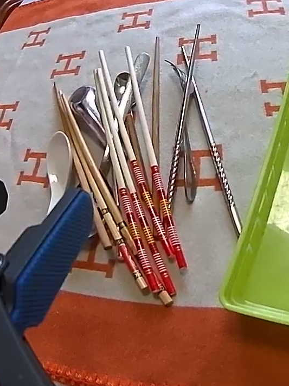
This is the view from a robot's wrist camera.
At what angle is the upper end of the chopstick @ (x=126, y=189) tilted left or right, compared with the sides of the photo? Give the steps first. Ends: upper (x=96, y=70); lower (x=168, y=304)
Result: Left by 17 deg
